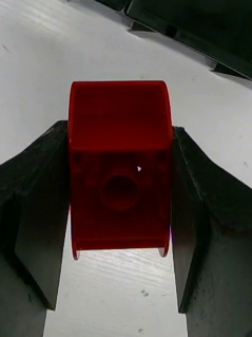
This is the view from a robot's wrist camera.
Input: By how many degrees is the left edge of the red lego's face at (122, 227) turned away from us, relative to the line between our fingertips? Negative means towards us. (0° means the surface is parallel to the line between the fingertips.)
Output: -5
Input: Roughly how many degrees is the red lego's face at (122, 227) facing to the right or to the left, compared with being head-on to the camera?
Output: 3° right
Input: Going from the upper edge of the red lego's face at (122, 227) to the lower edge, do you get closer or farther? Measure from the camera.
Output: farther
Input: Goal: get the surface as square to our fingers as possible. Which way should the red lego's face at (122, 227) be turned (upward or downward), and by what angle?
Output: turn it 42° down
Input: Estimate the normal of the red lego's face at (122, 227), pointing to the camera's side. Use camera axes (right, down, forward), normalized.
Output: [0.05, 0.33, -0.94]
